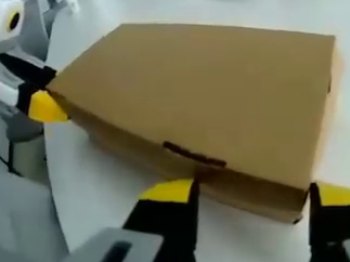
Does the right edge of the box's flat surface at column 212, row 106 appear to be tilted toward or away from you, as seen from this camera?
toward me
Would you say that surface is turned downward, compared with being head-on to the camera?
no
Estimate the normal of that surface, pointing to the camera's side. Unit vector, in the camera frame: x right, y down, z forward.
x=-0.36, y=-0.59, z=-0.72
